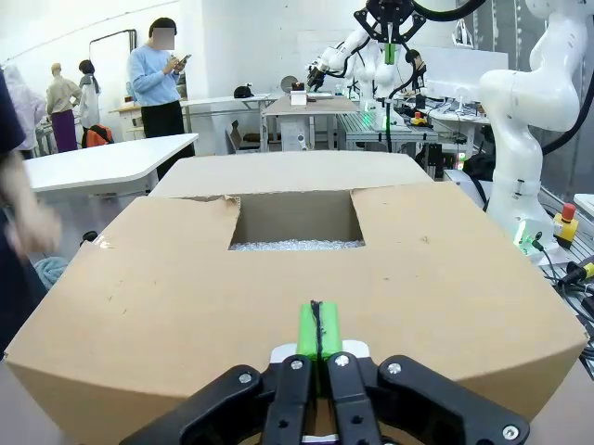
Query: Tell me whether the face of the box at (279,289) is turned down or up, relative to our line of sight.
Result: Up
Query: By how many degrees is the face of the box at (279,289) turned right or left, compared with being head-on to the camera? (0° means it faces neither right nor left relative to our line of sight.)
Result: Left by 6 degrees
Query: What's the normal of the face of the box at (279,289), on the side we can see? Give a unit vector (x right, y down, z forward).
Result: (-0.04, -0.89, -0.45)
